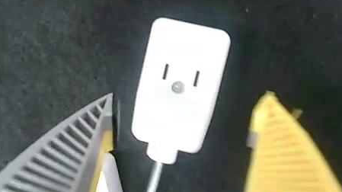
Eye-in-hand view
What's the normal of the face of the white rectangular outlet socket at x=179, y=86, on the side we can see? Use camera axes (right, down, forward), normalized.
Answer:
x=-0.06, y=0.19, z=-0.98
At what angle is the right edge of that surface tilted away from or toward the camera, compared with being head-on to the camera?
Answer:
toward by 2 degrees
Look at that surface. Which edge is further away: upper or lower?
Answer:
lower
